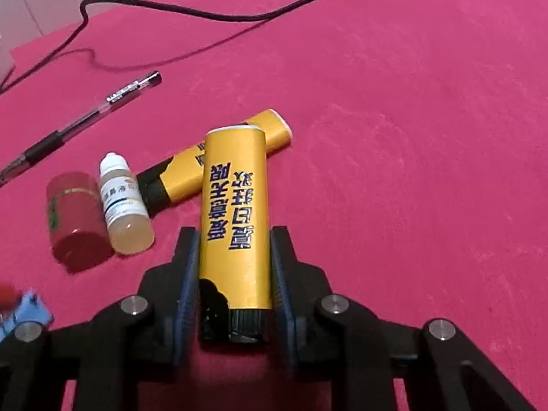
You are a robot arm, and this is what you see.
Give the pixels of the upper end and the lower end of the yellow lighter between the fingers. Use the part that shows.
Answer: 234,124 and 232,344
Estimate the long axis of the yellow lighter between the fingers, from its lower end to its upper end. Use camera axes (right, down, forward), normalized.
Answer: x=-0.04, y=-0.94, z=0.35
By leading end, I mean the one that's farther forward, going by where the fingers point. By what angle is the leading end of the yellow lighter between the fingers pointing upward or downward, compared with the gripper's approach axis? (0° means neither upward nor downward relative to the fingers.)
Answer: Up by 45°.
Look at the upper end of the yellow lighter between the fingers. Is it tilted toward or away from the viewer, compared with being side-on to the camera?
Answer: Away.
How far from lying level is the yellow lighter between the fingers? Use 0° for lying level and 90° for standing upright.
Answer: 12°.
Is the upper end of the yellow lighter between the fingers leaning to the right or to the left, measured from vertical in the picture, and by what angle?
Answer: Right by 1°.
